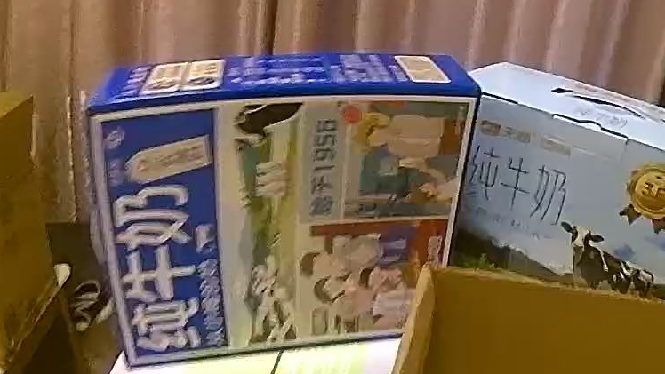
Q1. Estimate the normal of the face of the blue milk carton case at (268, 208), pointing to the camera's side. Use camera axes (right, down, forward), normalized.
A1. x=0.13, y=0.46, z=-0.88

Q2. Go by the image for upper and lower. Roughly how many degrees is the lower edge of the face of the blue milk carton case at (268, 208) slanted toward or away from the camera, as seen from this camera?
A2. Away from the camera by 29 degrees

